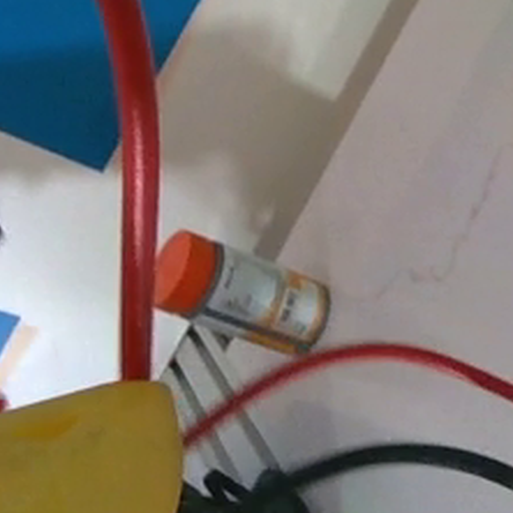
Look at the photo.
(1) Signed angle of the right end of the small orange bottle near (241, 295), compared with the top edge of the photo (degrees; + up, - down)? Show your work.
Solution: Ends: right (323, 328); left (156, 260)
Result: -22
